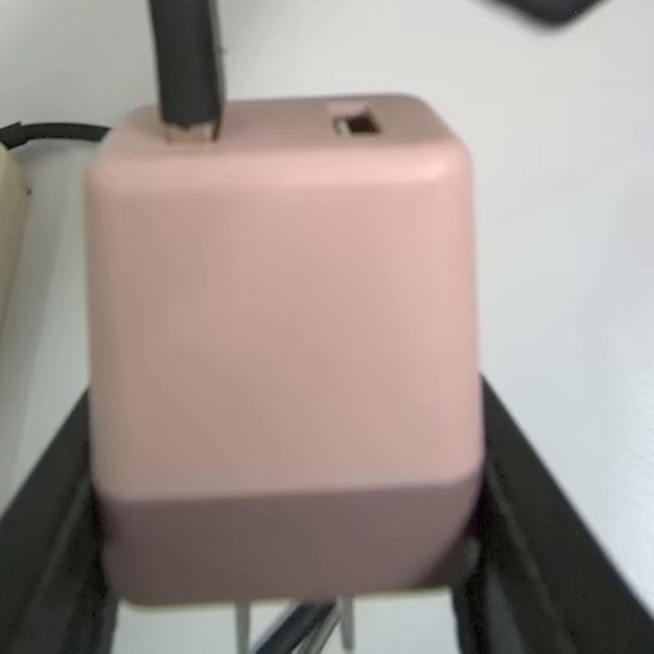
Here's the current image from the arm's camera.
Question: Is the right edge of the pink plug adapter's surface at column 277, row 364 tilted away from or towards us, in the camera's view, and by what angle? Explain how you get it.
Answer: Normal (right, down, forward): [0.07, 0.40, -0.91]
Result: 0 deg.

